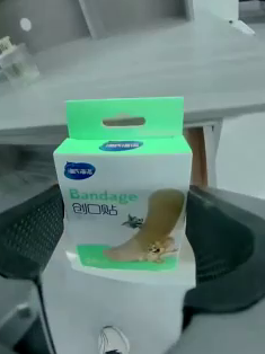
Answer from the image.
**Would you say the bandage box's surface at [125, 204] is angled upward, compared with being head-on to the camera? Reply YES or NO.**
NO

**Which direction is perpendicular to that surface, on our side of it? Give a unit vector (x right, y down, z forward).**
x=0.01, y=0.53, z=-0.85

